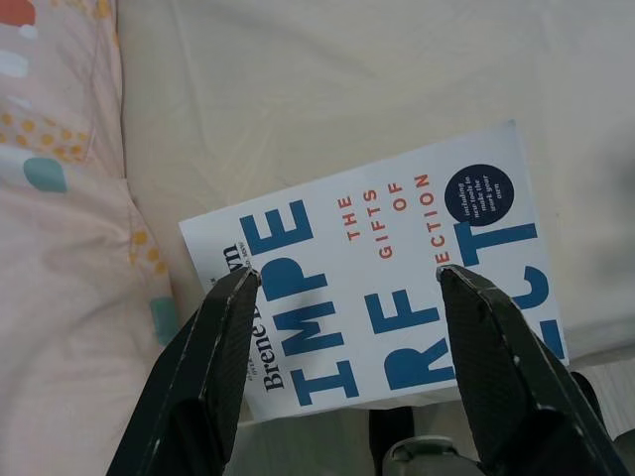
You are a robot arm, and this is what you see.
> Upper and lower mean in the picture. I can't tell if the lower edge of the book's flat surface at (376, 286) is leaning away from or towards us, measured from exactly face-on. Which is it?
away from us
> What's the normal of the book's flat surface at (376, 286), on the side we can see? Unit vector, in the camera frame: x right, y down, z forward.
(-0.12, 0.13, -0.98)
